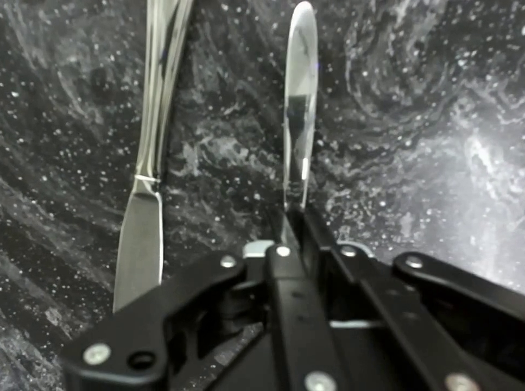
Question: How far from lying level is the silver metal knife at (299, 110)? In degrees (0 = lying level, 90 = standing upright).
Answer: 0°

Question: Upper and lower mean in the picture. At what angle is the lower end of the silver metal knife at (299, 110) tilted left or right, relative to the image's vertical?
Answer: 3° left

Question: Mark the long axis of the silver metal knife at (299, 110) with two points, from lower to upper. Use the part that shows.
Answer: (295, 208) and (305, 1)

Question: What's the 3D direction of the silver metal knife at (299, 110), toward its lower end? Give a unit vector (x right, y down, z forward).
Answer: [-0.02, 0.96, 0.27]

